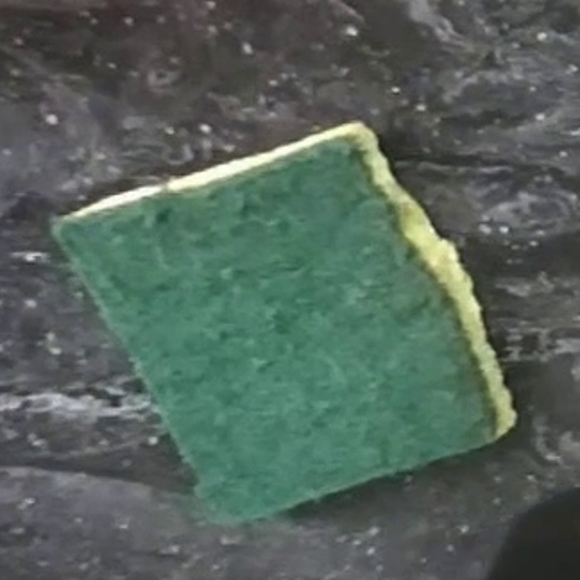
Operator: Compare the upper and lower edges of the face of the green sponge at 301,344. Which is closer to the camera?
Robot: upper
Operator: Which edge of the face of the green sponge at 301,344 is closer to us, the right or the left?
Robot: right
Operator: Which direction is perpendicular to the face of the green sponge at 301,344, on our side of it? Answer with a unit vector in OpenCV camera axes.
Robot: [-0.41, 0.40, -0.82]
